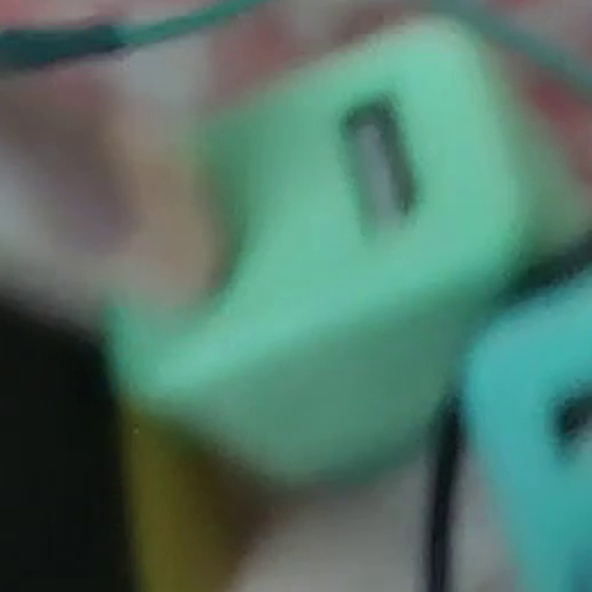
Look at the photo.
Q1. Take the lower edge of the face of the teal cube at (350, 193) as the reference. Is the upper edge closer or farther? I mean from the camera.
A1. Farther.

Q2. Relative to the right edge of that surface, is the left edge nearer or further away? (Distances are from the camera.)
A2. Further away.

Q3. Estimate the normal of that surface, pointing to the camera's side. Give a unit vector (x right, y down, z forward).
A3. [-0.41, -0.25, -0.88]

